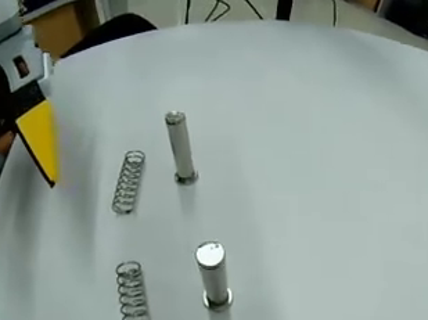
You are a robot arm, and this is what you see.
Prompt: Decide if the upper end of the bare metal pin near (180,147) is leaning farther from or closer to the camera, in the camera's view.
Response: closer

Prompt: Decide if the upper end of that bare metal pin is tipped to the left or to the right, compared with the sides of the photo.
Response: left

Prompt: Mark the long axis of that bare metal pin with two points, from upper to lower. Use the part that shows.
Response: (174,111) and (187,184)

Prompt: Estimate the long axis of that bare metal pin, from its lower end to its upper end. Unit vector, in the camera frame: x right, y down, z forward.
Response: [-0.04, -0.70, -0.71]

